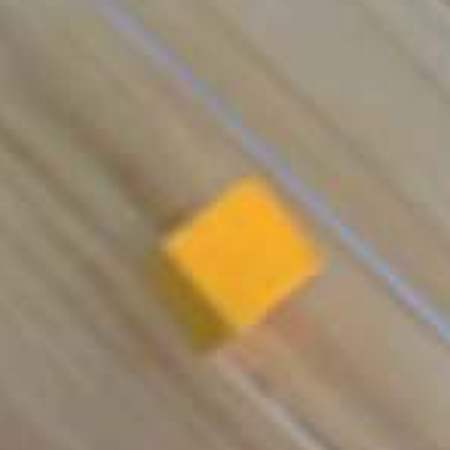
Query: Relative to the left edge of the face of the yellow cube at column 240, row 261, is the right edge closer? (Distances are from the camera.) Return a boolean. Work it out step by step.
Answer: Normal (right, down, forward): [0.28, -0.29, -0.92]
Result: False
